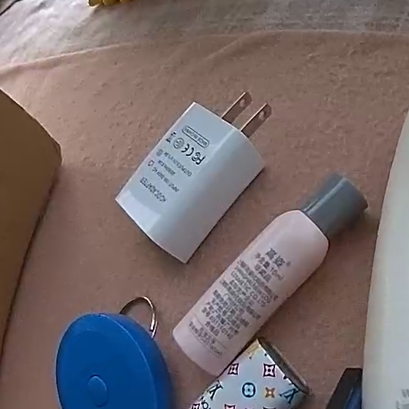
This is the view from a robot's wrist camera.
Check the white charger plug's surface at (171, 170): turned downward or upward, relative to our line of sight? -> Up
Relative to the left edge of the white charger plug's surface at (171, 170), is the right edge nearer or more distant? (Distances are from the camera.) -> Nearer
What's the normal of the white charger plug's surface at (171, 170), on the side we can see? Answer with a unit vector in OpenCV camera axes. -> [-0.49, -0.43, -0.76]
